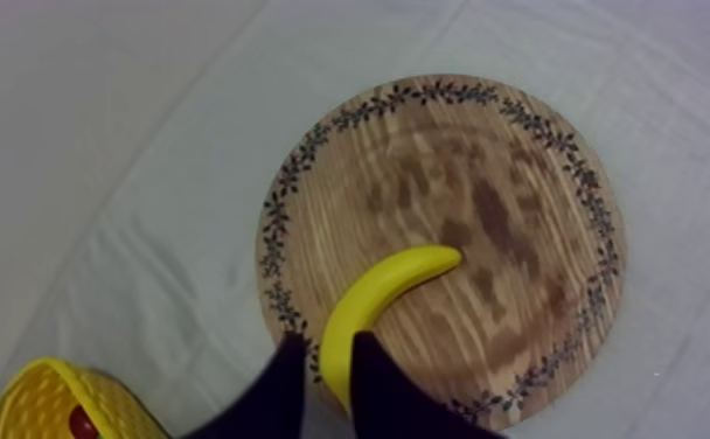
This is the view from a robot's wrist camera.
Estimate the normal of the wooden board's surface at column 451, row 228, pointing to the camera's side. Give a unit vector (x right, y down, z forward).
(-0.22, -0.27, -0.94)
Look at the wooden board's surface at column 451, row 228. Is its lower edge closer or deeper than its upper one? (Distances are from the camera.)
closer
